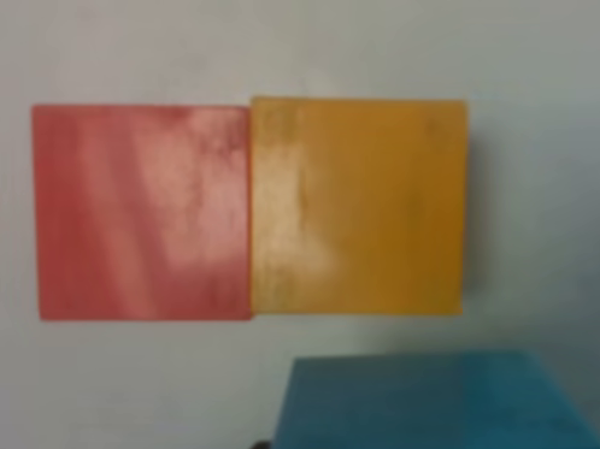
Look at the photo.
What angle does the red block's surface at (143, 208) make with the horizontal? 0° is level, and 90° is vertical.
0 degrees.

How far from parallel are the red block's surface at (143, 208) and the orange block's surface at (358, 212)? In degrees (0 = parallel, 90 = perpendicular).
1 degree.

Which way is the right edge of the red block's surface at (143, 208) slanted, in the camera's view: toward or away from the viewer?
Toward.

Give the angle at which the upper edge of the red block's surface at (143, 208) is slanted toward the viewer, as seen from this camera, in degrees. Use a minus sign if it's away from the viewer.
0

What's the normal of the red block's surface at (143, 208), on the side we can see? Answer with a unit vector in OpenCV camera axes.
[-0.10, 0.01, -0.99]

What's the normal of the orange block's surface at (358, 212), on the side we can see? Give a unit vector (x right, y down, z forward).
[-0.09, 0.00, -1.00]

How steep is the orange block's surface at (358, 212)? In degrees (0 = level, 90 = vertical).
1 degree.

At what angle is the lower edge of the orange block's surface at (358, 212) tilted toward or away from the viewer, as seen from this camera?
Toward by 1 degree.

